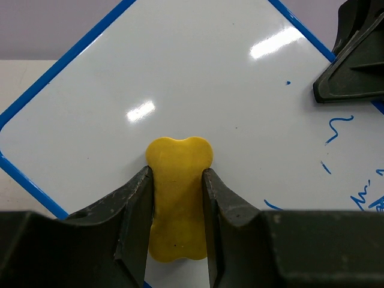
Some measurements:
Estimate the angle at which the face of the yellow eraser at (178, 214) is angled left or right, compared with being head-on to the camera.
2° right
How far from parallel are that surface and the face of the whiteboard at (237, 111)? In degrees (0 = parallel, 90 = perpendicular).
5°
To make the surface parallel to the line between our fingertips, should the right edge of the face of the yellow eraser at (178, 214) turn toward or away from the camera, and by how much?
Turn it 4° toward the camera
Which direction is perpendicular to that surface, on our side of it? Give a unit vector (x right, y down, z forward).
(0.09, 0.04, -1.00)
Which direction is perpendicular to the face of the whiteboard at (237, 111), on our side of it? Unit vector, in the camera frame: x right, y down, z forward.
(0.09, -0.05, -0.99)
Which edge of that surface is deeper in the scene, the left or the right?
The right edge
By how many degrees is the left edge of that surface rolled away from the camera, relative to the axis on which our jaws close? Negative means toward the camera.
-4
